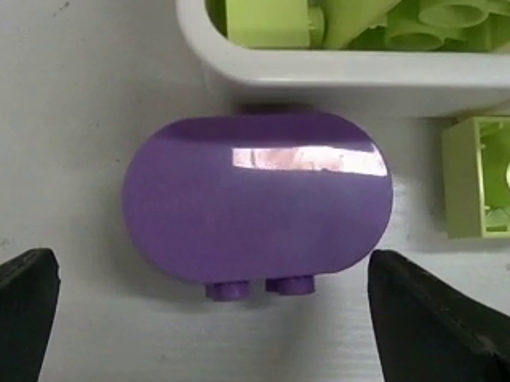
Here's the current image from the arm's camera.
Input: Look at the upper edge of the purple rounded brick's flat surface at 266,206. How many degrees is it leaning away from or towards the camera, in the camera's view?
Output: Away from the camera by 3 deg.
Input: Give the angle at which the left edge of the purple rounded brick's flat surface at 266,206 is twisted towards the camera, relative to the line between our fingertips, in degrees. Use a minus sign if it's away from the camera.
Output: 7
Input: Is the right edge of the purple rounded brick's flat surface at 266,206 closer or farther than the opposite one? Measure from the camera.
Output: Farther.
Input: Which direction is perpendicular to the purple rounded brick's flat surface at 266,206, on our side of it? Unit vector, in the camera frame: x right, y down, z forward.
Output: [0.14, -0.08, -0.99]
